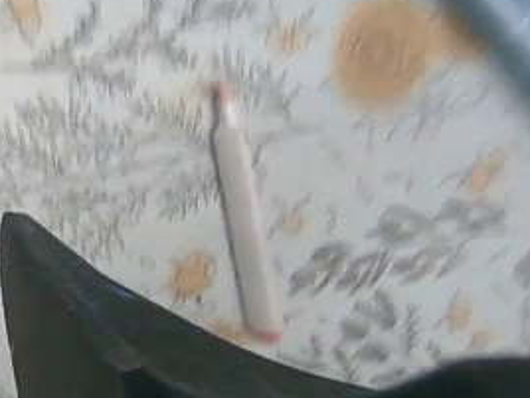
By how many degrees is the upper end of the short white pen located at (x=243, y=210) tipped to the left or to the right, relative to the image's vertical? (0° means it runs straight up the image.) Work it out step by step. Ends: upper (x=218, y=84); lower (x=268, y=342)
Result: Left by 11°.
